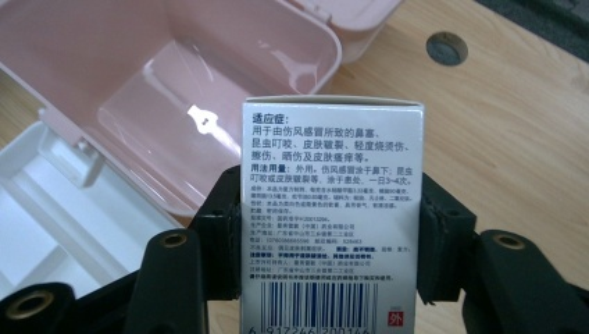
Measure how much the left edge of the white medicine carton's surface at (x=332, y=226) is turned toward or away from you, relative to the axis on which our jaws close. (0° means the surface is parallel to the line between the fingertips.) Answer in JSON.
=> {"direction": "away", "degrees": 1}
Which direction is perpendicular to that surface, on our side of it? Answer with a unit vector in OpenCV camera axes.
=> [-0.01, 0.00, -1.00]
